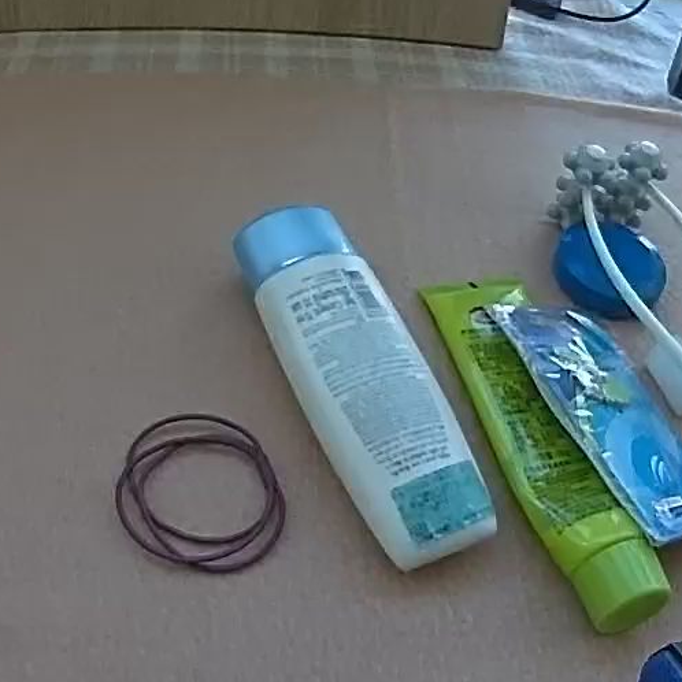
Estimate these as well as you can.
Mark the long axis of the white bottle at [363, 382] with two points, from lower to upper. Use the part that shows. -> [450, 557] and [274, 209]
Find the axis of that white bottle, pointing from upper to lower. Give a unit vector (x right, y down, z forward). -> x=0.39, y=0.77, z=-0.50
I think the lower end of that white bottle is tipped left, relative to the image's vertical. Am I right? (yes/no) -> no
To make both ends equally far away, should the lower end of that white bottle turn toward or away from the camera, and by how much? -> turn it away from the camera by 28°
